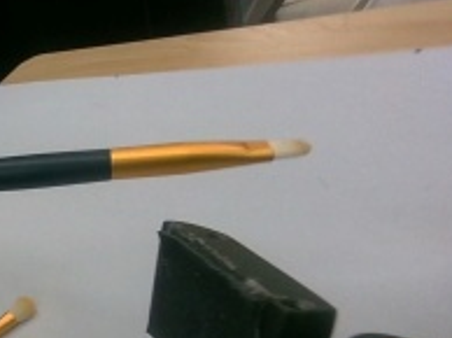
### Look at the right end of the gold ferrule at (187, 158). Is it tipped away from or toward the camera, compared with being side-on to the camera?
Away.

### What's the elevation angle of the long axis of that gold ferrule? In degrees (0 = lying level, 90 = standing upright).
21 degrees.

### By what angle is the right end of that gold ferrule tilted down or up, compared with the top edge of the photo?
Up by 4 degrees.

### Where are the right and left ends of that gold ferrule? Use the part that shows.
(273, 151) and (110, 164)

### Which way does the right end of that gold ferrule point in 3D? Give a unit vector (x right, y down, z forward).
[0.91, -0.04, 0.41]

